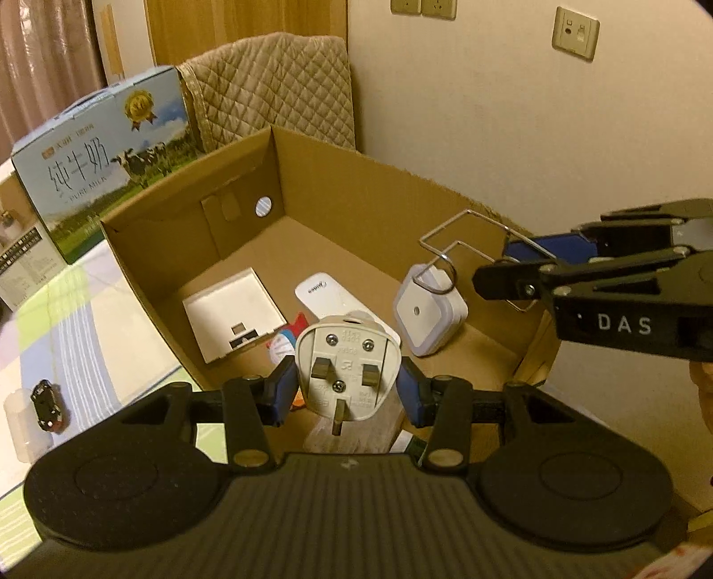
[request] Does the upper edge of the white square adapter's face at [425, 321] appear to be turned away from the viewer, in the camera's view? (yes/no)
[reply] No
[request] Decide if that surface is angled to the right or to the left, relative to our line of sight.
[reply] To the left
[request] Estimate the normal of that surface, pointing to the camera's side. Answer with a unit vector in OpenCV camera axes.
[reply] x=-0.55, y=0.31, z=-0.77
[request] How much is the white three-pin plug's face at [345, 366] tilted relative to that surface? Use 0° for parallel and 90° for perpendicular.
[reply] 41 degrees
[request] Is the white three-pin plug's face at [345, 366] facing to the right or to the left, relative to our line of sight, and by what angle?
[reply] 4 degrees to the left
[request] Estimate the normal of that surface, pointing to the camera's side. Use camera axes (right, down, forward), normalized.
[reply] x=-0.03, y=-0.11, z=-0.99
